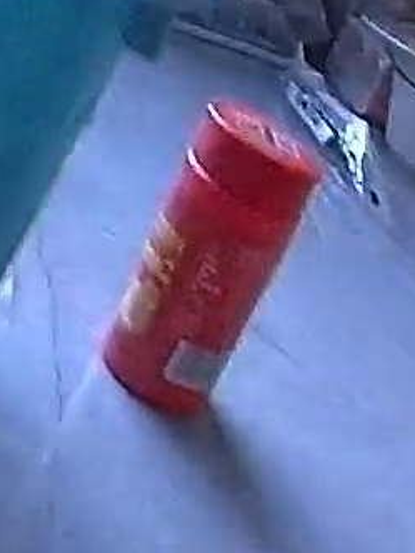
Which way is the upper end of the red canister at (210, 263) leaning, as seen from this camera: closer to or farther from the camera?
Closer to the camera.
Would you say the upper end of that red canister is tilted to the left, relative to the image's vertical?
No.
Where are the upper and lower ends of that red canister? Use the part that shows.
(273, 119) and (139, 403)
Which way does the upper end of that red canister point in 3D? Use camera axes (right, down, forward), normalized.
[0.46, -0.84, -0.30]
